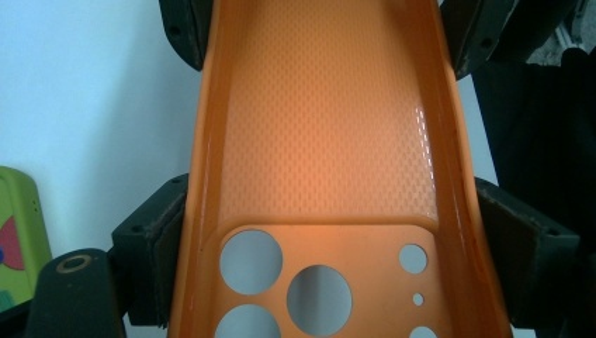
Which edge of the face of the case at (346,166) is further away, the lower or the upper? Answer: the upper edge
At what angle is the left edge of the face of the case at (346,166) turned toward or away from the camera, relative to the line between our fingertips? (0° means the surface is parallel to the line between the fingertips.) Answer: toward the camera by 1°
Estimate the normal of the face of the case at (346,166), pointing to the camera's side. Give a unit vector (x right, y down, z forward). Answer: x=0.02, y=-0.35, z=-0.94
